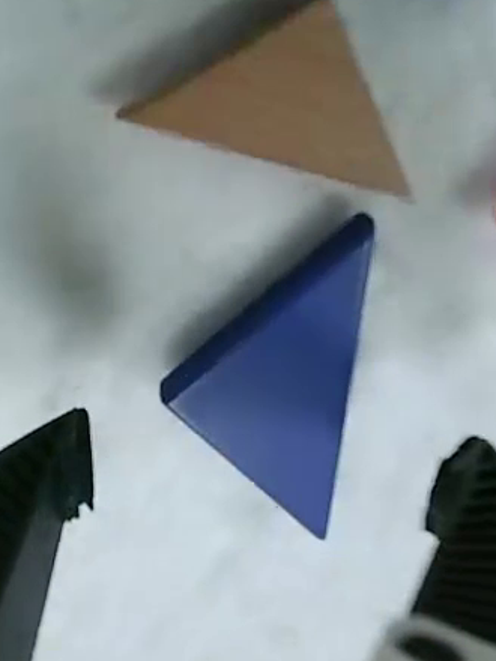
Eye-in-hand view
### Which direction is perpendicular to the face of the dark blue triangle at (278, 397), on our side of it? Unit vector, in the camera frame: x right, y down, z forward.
(0.21, 0.42, -0.88)

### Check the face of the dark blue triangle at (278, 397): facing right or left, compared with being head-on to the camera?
right

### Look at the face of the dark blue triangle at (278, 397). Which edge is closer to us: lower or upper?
upper

